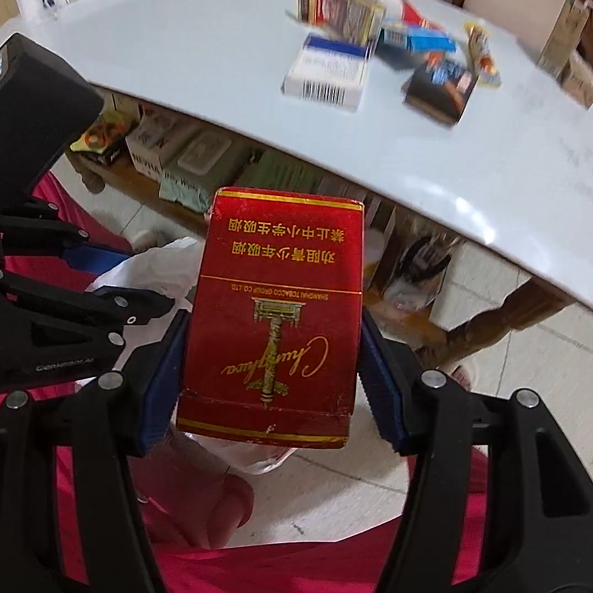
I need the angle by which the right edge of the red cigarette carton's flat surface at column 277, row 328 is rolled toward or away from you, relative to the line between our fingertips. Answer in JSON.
{"direction": "toward", "degrees": 1}

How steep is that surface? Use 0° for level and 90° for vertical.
7°

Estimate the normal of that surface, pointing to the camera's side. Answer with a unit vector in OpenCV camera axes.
(0.05, -0.22, -0.97)

